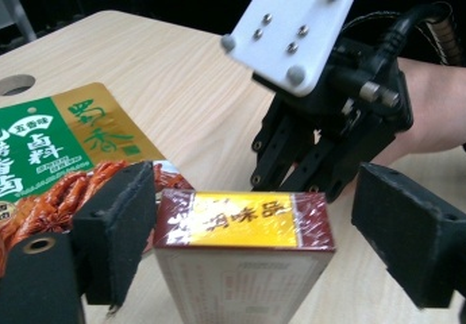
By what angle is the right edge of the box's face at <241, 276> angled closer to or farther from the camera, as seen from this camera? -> Farther from the camera by 1°
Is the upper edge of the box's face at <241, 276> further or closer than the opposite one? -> Closer
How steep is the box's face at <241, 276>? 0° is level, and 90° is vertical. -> 89°
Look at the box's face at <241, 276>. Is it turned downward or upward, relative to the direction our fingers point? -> Downward
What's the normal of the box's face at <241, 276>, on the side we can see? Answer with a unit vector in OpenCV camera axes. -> (-0.01, 0.71, -0.71)
